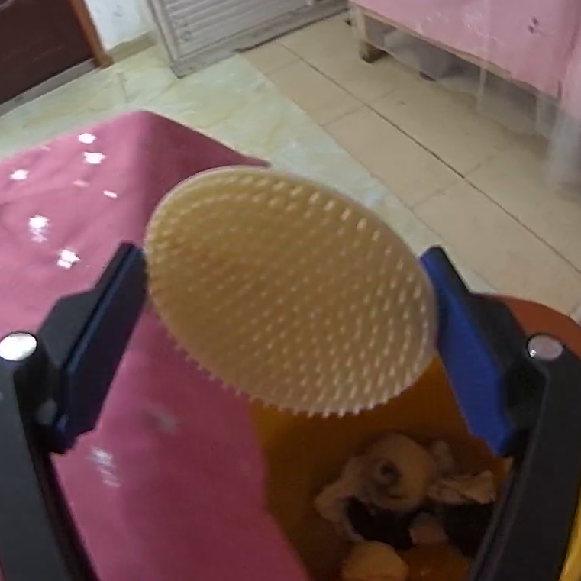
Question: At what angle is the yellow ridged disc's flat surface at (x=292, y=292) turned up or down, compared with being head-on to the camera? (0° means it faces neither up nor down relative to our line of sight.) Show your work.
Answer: Normal (right, down, forward): (-0.24, 0.41, -0.88)
Result: 25 degrees down

